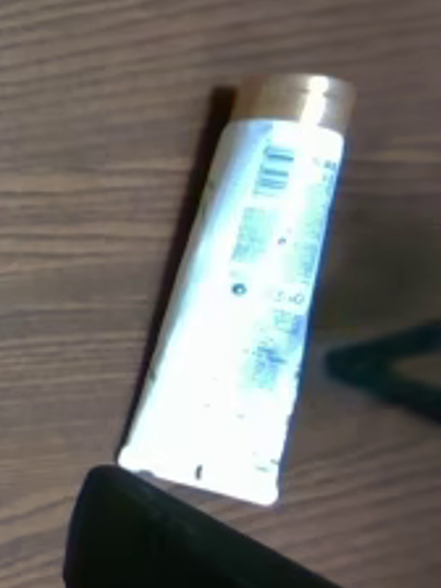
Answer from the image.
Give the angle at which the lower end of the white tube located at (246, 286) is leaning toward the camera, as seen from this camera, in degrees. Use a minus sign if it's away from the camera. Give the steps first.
Ends: lower (197, 491); upper (296, 75)
Axis, upper to lower (right, down, forward): x=-0.21, y=0.98, z=-0.01
Result: 1
